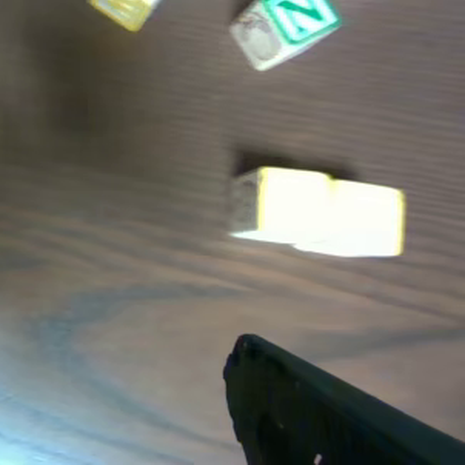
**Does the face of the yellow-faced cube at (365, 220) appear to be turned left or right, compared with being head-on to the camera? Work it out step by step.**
Normal (right, down, forward): x=0.43, y=-0.06, z=-0.90
Result: right

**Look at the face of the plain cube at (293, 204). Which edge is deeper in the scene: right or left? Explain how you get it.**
Normal (right, down, forward): x=0.43, y=-0.06, z=-0.90
Result: right

